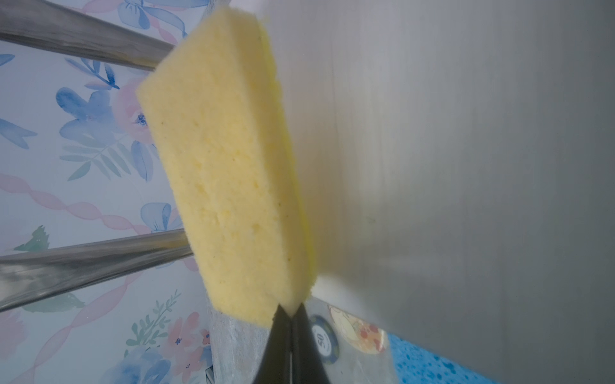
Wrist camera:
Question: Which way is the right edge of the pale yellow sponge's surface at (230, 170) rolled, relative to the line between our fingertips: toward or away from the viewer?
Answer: toward

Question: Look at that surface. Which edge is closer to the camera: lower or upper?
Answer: upper

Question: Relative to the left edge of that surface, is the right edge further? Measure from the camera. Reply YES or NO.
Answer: NO

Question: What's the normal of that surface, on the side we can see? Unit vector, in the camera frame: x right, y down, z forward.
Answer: x=-0.47, y=0.28, z=-0.84

